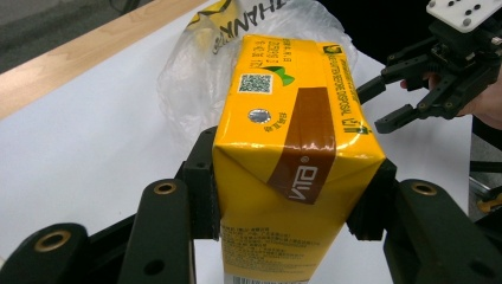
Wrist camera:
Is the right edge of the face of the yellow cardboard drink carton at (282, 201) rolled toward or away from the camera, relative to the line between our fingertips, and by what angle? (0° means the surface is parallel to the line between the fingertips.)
toward the camera by 3°

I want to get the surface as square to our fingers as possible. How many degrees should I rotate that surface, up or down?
turn it up by 20°

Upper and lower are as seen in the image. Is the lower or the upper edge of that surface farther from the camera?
the lower edge

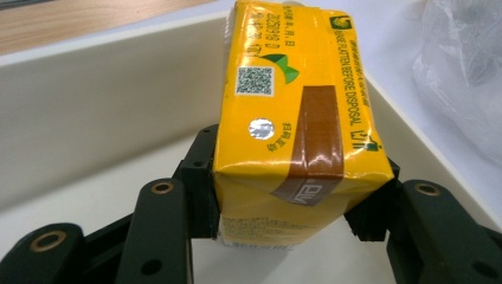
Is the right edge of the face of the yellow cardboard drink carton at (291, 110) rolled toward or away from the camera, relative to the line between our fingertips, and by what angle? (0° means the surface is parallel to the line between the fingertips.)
away from the camera by 3°

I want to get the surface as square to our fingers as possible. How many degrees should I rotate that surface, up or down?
turn it down by 44°

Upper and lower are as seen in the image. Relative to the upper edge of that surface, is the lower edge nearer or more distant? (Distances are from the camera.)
nearer

